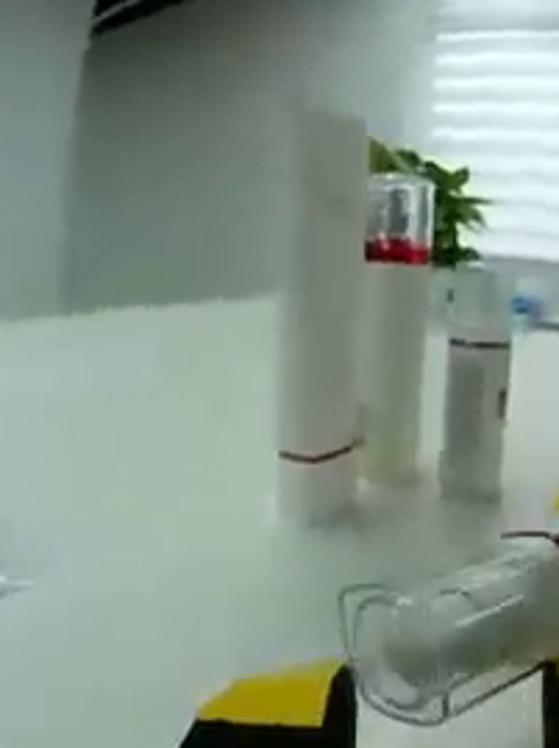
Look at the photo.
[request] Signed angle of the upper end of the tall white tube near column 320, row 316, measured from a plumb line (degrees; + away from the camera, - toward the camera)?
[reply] 2
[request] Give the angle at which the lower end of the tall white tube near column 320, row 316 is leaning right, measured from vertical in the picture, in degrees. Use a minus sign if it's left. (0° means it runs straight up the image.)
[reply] -3
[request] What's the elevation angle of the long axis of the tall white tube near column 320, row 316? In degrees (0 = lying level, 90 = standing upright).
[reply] 88°
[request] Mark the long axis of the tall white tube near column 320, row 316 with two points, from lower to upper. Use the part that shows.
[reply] column 316, row 524 and column 335, row 110
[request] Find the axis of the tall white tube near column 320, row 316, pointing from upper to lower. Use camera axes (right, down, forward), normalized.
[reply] [-0.02, 0.98, 0.18]
